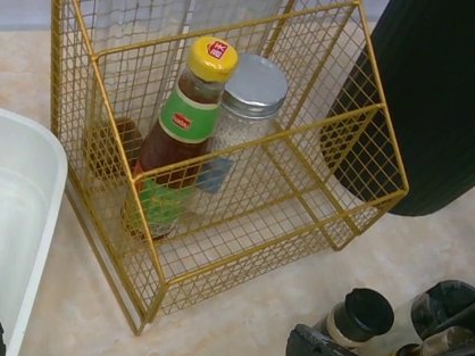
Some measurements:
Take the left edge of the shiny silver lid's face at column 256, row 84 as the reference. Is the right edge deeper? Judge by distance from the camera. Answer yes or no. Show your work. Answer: Normal (right, down, forward): [0.35, -0.56, -0.76]
Result: Yes
